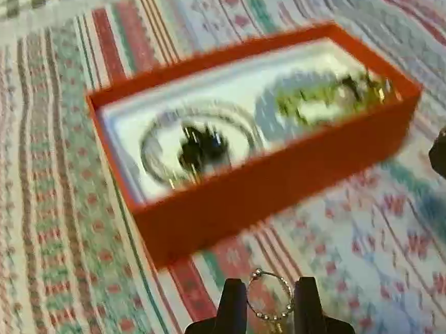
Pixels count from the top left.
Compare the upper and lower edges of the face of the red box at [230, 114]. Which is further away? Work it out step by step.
Normal (right, down, forward): x=-0.05, y=-0.59, z=-0.80
Result: the upper edge

